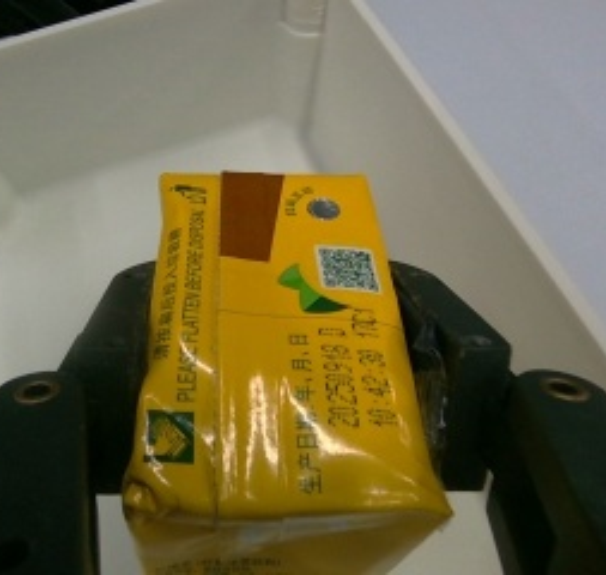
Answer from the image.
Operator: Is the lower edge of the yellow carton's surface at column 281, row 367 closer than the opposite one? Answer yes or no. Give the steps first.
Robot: Normal (right, down, forward): [0.12, -0.53, -0.84]
Result: yes
